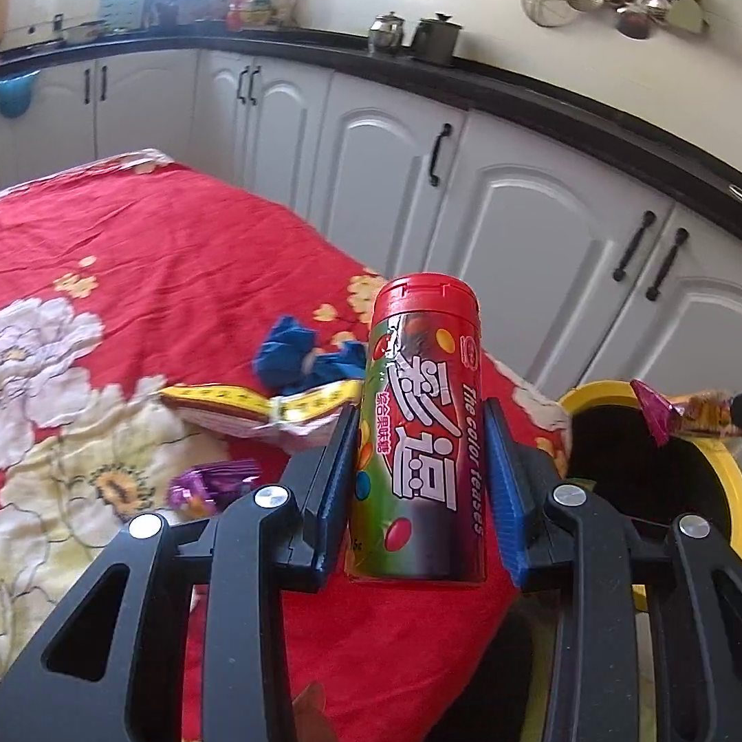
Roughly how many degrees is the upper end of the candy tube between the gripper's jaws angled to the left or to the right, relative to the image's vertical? To the right by 2 deg.
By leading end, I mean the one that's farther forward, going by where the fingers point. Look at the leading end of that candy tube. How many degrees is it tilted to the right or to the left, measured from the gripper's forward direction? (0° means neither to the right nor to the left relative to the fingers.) To the right by 3 deg.
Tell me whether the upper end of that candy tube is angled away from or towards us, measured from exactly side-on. Away from us.
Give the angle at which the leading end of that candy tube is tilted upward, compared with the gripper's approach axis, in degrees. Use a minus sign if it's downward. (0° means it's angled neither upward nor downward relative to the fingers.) 37
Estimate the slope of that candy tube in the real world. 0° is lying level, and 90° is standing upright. 15 deg.
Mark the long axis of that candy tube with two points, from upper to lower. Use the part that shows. 426,273 and 413,584
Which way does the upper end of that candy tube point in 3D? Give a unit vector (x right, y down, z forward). x=0.10, y=-0.86, z=0.51
